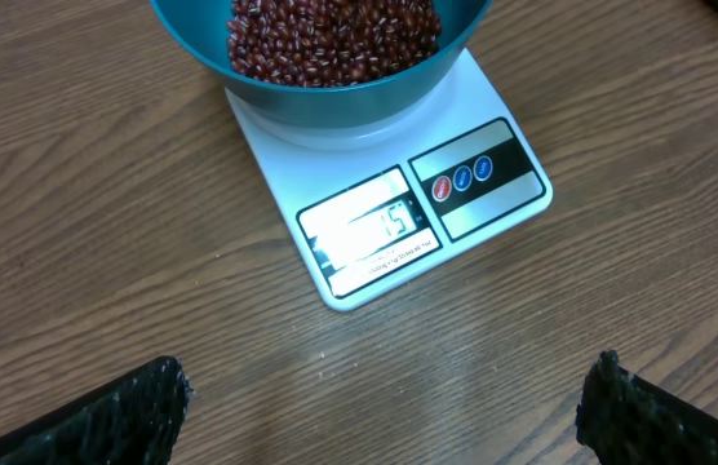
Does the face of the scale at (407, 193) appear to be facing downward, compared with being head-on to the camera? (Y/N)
N
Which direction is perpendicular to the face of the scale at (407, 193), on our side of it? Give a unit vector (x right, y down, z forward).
x=-0.02, y=-0.20, z=-0.98
